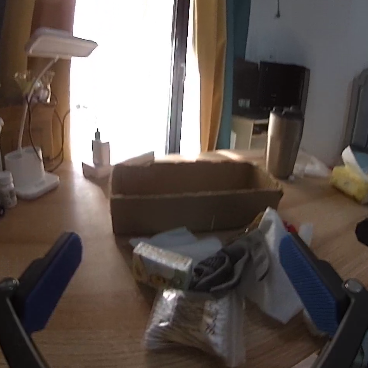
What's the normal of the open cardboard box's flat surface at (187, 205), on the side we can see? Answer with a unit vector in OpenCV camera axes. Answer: [0.17, 0.56, -0.81]
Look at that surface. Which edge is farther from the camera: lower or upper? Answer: lower
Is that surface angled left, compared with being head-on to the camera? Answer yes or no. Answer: no
